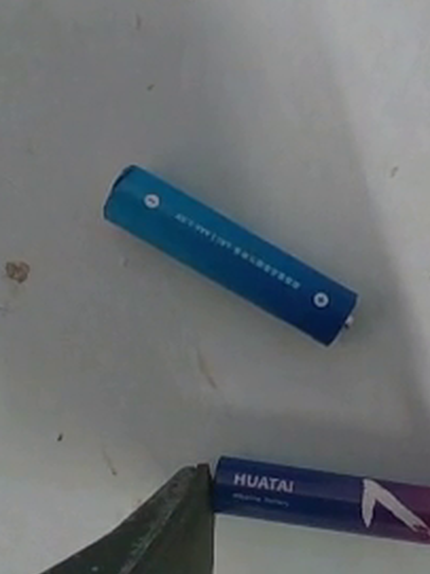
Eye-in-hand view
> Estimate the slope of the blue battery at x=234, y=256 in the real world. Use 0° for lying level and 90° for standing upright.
0°
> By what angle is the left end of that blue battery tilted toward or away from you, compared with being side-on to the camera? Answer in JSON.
{"direction": "away", "degrees": 4}
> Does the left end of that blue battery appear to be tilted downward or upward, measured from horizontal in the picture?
Up
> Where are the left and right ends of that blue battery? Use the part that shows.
x=113, y=185 and x=349, y=323
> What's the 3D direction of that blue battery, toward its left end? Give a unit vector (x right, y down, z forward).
x=-0.86, y=-0.50, z=0.07
